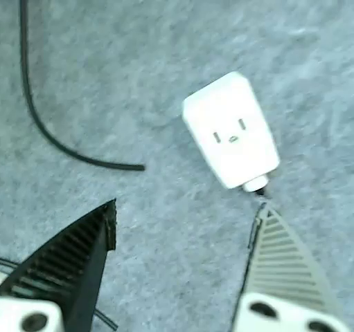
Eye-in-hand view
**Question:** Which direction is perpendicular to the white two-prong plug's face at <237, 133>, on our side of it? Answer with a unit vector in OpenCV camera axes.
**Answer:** [-0.02, 0.39, -0.92]

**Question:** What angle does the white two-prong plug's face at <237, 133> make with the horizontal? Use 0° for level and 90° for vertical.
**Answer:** 5°

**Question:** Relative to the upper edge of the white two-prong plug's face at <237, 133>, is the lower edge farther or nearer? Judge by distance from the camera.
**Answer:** Farther

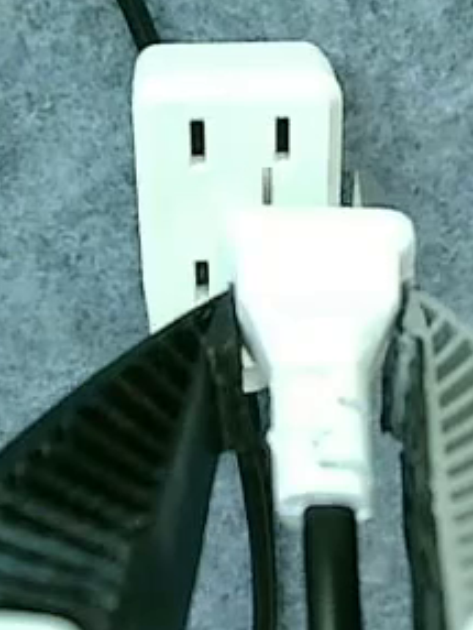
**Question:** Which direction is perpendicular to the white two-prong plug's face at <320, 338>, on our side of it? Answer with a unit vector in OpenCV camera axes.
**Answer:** [-0.08, -0.42, -0.90]

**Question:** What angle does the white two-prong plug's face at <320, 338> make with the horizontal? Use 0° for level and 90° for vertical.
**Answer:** 48°

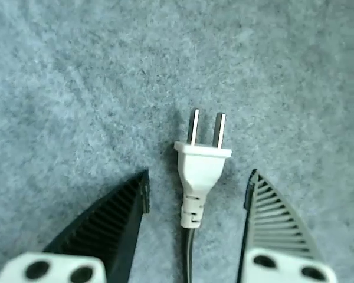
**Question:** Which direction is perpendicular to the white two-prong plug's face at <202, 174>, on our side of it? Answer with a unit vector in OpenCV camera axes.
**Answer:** [0.20, 0.23, -0.95]

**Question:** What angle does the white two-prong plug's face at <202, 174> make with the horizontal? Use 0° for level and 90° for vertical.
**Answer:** 13°

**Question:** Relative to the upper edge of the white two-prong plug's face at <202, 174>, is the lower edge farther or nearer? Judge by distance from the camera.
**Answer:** Farther

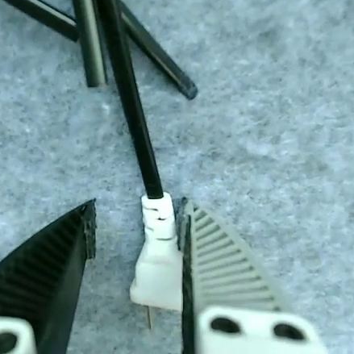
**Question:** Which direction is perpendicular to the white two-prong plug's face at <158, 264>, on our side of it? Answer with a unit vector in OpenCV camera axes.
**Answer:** [0.09, 0.51, -0.85]

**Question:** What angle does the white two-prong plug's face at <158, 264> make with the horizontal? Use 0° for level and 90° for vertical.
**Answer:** 4°

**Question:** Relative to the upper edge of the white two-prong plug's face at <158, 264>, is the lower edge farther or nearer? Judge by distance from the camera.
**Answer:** Farther

